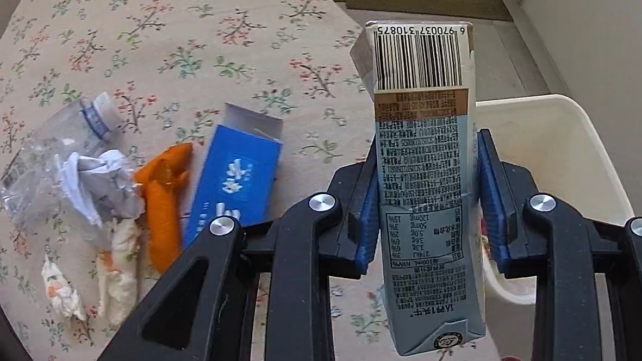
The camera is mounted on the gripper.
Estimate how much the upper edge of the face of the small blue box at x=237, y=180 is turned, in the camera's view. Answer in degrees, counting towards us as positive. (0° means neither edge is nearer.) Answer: -19
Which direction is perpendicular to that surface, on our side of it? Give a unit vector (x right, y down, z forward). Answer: [0.07, -0.33, -0.94]
